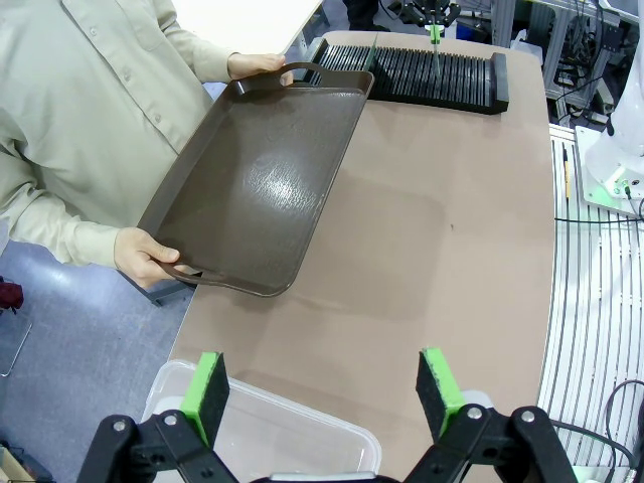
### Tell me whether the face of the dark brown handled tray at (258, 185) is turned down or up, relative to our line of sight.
Up

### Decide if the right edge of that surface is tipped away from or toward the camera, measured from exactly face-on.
Toward the camera

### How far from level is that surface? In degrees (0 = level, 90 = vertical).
4 degrees

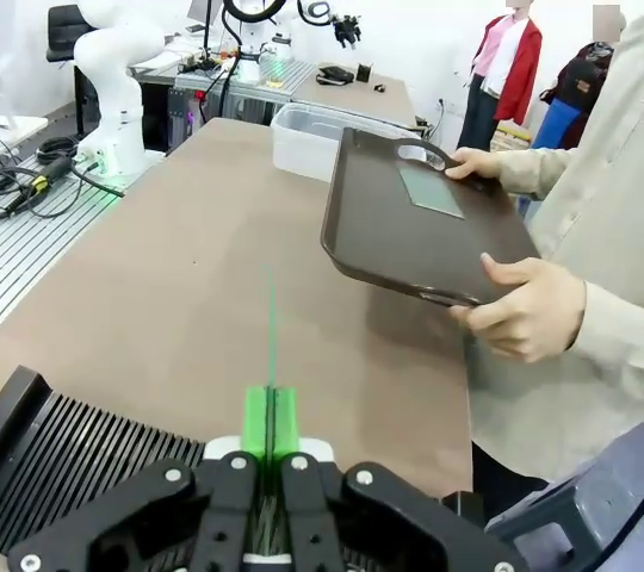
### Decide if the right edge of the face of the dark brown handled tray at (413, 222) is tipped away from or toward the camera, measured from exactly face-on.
Away from the camera

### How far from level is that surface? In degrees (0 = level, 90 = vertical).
1 degree

